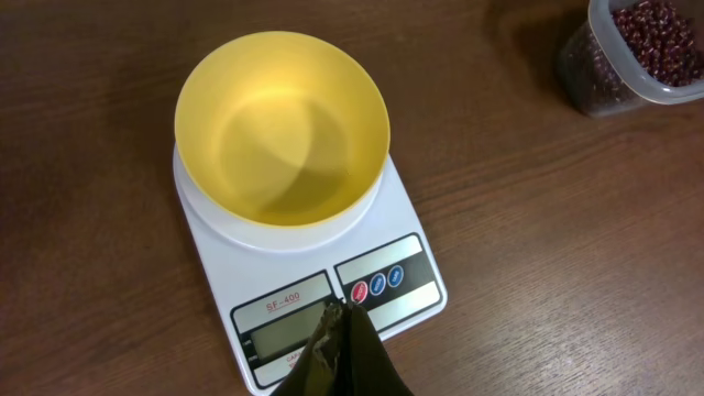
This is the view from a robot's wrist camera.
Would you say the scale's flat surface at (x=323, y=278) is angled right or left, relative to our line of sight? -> Right
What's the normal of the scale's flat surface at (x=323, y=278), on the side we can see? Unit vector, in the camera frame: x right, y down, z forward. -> [0.23, -0.16, -0.96]
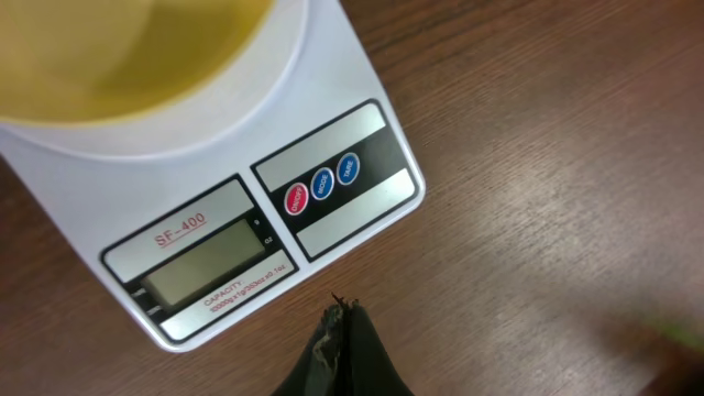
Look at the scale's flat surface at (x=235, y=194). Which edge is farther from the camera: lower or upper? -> Lower
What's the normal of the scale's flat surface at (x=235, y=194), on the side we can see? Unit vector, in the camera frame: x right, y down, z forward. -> [0.28, 0.17, -0.94]
